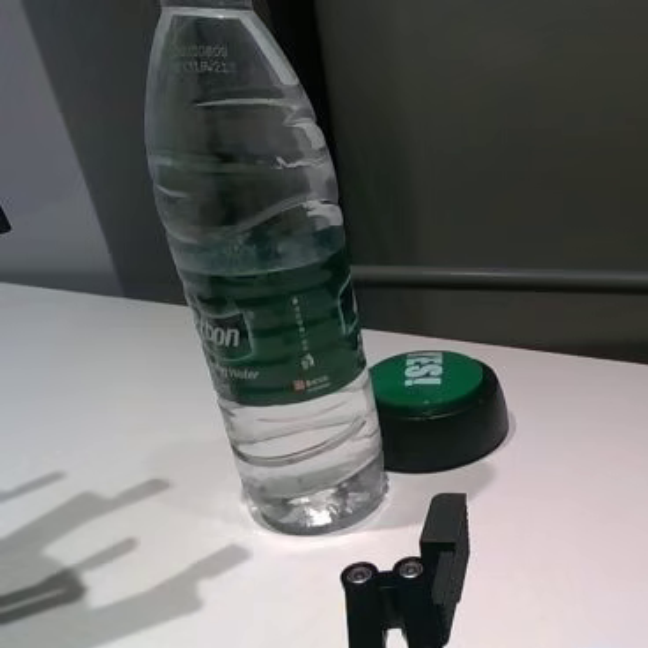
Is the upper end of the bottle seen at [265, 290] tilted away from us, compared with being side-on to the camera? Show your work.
Ends: upper [190, 0]; lower [328, 531]
Axis, lower to upper (right, down, forward): (-0.18, -0.93, -0.33)
Result: No
